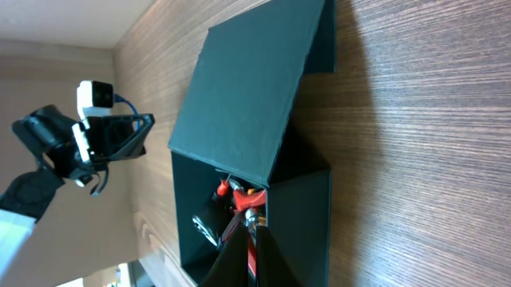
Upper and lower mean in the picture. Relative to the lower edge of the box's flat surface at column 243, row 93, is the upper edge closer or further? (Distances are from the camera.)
further
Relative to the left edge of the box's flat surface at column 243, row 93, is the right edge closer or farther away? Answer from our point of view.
closer
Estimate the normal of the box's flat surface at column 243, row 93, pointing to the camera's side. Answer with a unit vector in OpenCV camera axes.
x=-0.71, y=-0.30, z=-0.64
